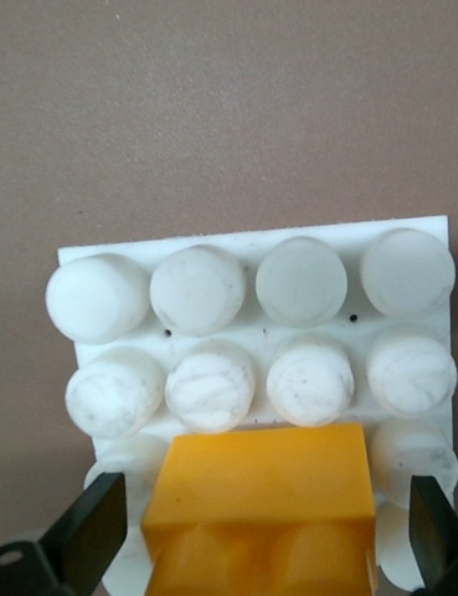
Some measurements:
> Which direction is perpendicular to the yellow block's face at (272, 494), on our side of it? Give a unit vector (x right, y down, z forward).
x=-0.11, y=-0.90, z=-0.43
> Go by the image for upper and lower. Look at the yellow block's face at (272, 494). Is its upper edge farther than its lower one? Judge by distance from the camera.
Yes
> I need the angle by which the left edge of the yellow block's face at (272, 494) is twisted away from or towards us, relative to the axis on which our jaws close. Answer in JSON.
{"direction": "away", "degrees": 2}
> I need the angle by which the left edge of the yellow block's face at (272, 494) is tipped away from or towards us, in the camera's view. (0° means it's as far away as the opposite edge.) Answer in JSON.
{"direction": "away", "degrees": 6}
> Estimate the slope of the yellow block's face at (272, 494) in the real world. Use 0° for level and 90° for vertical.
77 degrees
